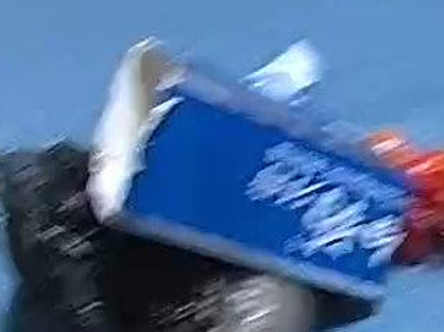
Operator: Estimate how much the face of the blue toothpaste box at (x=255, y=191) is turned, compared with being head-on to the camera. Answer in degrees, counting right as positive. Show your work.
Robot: Normal (right, down, forward): x=0.45, y=0.07, z=-0.89
Result: 29
